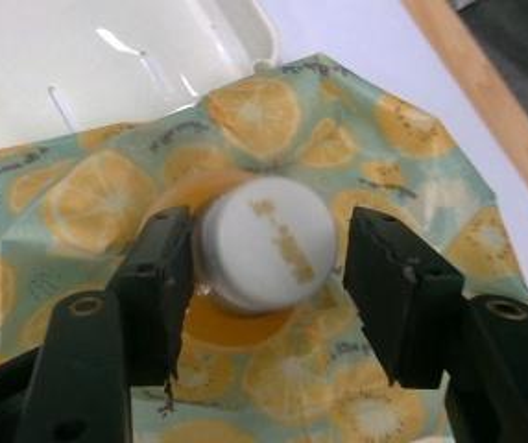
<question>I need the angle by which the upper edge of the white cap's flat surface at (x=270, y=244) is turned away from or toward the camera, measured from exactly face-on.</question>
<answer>Away by 7 degrees.</answer>
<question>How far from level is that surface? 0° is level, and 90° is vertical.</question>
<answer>2 degrees.</answer>
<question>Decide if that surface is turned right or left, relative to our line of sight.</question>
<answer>Right.</answer>
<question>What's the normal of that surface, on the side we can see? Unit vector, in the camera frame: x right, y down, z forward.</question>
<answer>x=0.30, y=-0.17, z=-0.94</answer>
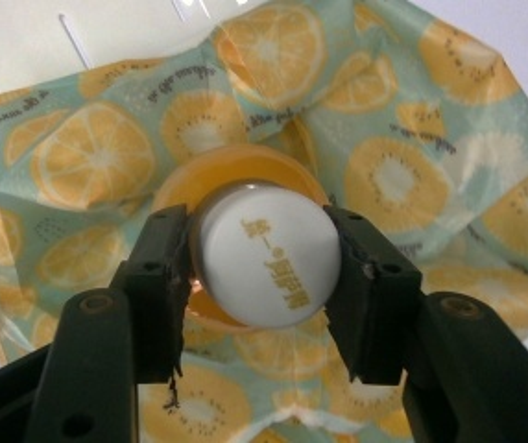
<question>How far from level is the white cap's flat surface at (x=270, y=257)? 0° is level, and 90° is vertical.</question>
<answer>8 degrees.</answer>
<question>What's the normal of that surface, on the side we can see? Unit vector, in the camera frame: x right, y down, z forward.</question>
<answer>x=0.15, y=-0.06, z=-0.99</answer>
